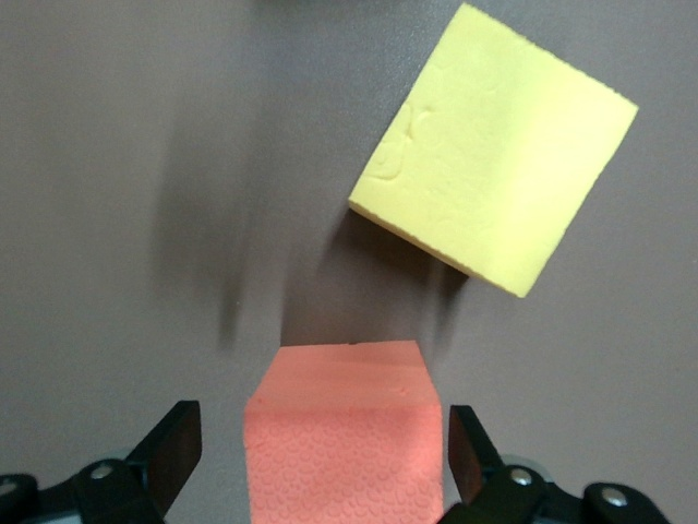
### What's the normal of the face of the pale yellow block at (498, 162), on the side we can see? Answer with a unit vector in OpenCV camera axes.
x=-0.02, y=0.08, z=-1.00

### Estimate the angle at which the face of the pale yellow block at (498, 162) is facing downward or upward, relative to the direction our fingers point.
0°

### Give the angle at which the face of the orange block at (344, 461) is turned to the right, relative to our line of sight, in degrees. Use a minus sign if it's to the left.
-2

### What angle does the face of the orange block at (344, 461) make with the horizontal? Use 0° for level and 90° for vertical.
2°

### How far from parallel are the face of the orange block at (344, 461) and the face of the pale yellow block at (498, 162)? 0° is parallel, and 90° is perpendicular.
1°

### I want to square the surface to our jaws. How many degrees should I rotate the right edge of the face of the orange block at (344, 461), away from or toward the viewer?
Turn it 1° away from the viewer

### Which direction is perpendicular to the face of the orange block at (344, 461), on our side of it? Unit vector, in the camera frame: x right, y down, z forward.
x=-0.02, y=0.05, z=-1.00

